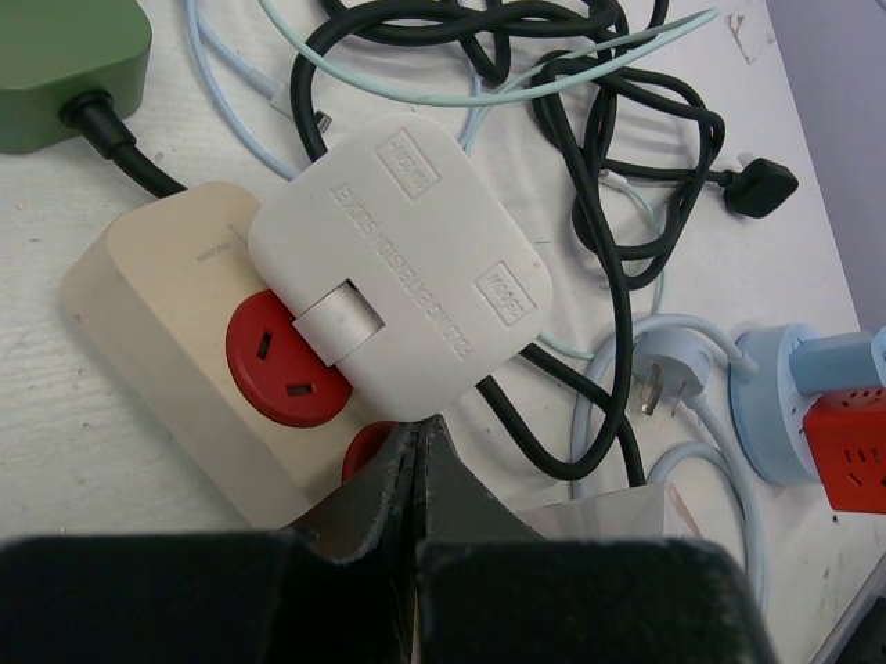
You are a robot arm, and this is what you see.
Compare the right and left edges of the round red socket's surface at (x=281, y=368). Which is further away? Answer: Right.
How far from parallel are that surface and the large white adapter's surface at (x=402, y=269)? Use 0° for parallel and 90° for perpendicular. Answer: 51 degrees.
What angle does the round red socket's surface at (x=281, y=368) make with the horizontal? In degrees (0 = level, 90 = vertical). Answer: 11 degrees.
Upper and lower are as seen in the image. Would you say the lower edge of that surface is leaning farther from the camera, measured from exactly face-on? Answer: No.
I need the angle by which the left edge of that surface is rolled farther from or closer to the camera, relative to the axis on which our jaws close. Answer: 40 degrees closer.
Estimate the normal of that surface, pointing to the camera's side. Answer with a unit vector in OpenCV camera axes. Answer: (0.64, -0.34, -0.69)
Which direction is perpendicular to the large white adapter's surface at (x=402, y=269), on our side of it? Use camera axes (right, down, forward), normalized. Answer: (0.01, 0.18, -0.98)
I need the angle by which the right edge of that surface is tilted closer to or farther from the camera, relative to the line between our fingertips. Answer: 1 degree farther.
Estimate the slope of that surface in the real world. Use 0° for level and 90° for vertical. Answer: 41 degrees.
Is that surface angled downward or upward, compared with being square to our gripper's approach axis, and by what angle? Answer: 37 degrees up.
